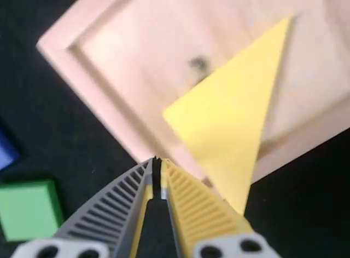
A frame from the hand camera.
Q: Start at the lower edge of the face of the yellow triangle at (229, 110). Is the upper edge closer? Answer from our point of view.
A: yes
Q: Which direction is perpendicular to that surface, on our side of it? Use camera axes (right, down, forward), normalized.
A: x=-0.05, y=0.32, z=-0.95
